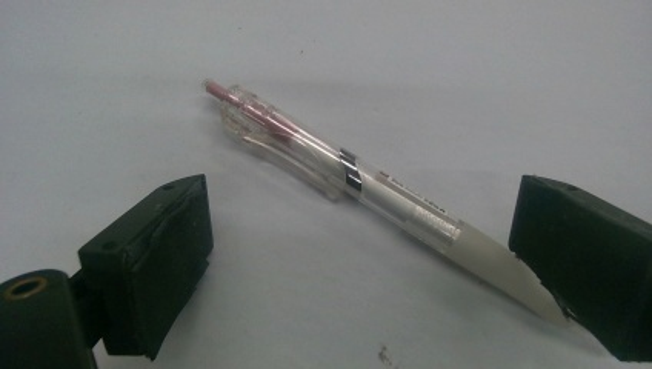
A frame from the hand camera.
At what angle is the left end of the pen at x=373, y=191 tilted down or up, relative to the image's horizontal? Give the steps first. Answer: Ends: left x=200, y=90; right x=575, y=310
Result: Up by 30°
